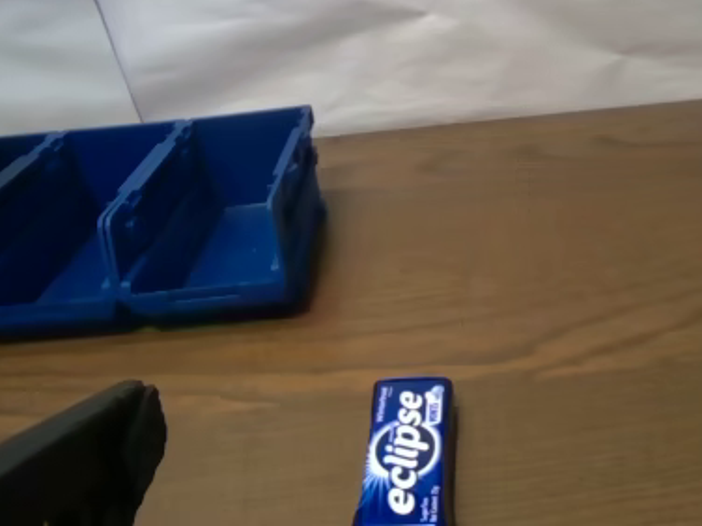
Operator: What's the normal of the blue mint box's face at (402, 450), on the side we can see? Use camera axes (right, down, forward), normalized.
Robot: (-0.15, -0.80, -0.59)
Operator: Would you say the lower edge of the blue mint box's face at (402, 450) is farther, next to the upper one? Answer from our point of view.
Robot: No
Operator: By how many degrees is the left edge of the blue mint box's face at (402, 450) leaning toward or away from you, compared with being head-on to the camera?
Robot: 8 degrees away
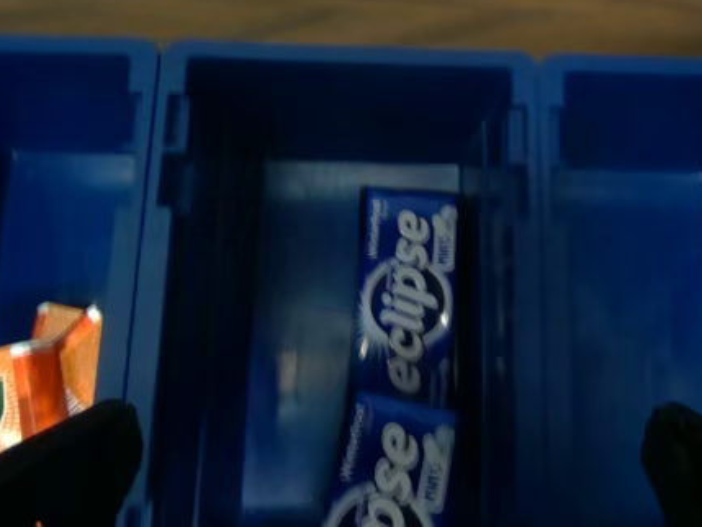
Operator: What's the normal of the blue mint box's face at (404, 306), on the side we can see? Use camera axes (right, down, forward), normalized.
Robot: (-0.15, -0.18, -0.97)
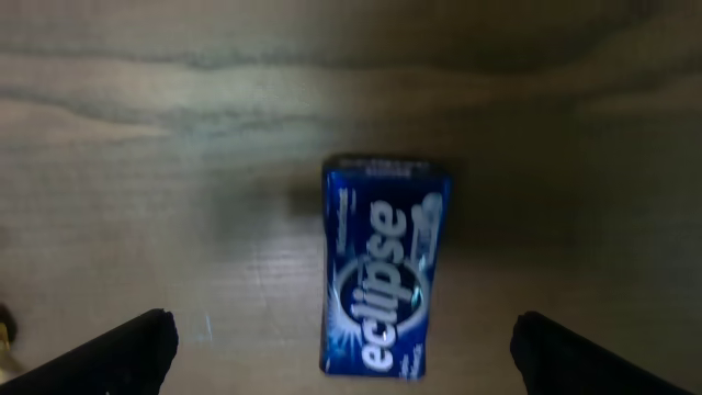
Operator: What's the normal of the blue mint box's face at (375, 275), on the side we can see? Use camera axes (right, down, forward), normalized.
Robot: (0.00, 0.31, -0.95)
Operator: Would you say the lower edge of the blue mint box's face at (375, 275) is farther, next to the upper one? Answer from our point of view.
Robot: Yes
